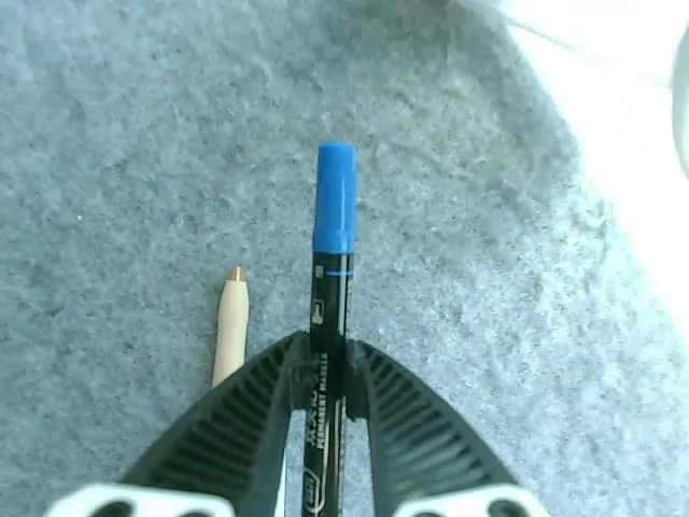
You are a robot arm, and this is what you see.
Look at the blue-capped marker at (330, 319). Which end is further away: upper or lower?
The lower end.
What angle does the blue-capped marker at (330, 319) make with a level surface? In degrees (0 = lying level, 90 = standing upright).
7 degrees.
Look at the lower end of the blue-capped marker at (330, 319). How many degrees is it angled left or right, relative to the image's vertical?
3 degrees left.
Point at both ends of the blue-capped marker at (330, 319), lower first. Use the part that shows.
(319, 516) and (340, 142)
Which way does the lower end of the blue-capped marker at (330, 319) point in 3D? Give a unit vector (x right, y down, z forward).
x=-0.06, y=1.00, z=0.08
